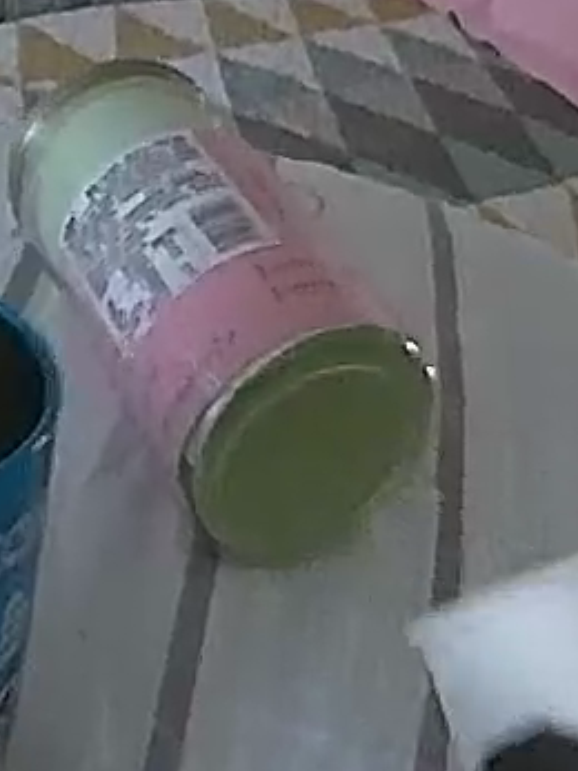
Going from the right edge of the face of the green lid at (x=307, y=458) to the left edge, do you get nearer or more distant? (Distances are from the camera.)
Nearer
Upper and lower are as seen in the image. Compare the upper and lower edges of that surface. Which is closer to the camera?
Upper
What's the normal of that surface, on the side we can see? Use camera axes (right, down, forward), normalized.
x=0.40, y=0.57, z=-0.72
